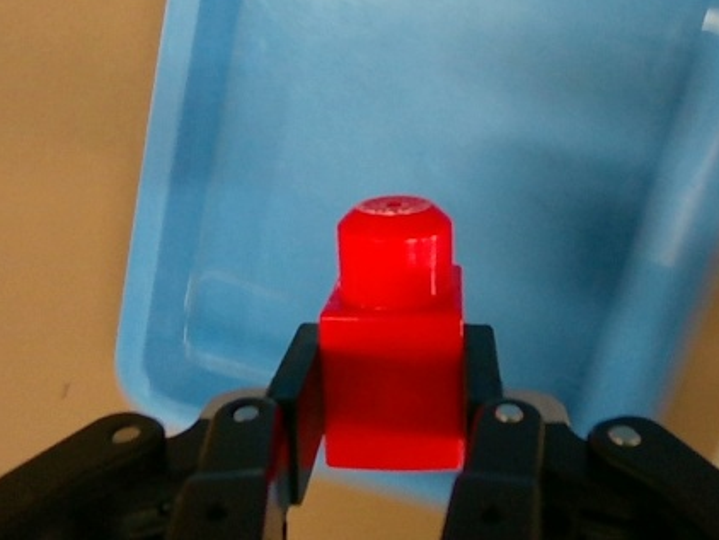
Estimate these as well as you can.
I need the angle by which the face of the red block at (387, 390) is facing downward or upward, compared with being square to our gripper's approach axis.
down by 4°
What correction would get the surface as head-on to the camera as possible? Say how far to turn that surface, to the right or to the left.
turn it right by 8°
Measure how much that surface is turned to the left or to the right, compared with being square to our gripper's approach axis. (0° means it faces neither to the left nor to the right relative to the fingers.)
left by 3°
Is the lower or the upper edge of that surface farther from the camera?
lower
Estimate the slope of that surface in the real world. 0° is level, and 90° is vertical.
4°
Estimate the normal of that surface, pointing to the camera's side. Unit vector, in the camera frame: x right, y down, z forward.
[-0.16, 0.35, -0.92]
